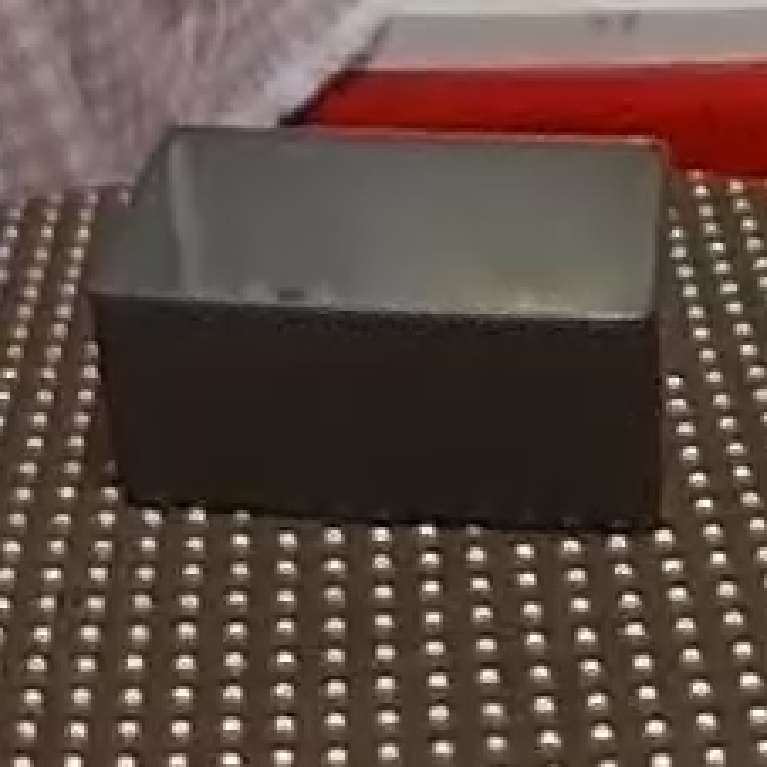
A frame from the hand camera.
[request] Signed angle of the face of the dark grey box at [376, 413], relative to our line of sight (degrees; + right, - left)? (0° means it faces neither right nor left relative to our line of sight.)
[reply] -10
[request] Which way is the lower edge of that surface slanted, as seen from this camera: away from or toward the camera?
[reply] away from the camera
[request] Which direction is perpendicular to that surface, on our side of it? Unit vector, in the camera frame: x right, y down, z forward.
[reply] (-0.15, 0.56, -0.81)
